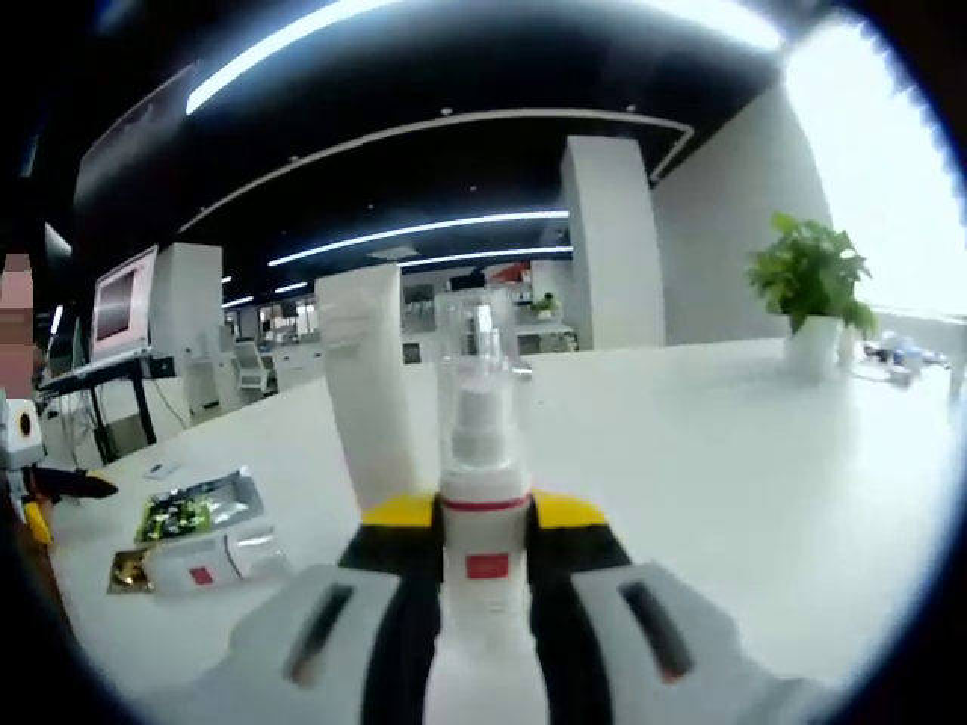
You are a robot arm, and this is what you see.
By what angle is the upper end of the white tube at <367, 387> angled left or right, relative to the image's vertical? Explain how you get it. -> Ends: upper <357, 267>; lower <388, 505>
Result: 8° left
